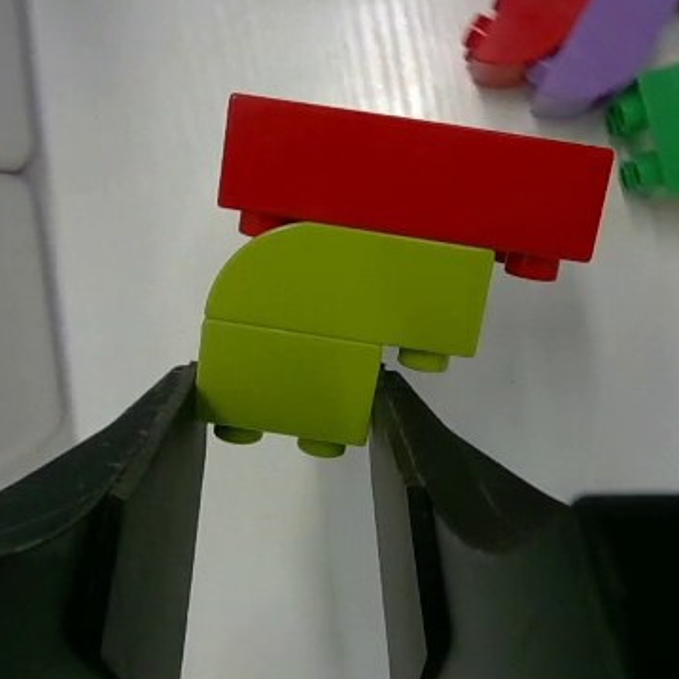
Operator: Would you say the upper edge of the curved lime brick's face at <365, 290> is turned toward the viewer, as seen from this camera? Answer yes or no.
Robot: Yes.
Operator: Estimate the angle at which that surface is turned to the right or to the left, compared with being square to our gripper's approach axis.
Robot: Left by 5°.
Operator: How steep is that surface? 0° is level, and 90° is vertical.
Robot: 10°.
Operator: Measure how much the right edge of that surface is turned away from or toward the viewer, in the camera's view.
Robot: 0°.
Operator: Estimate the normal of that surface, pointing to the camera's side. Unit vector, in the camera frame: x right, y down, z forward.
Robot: x=-0.04, y=0.26, z=-0.97
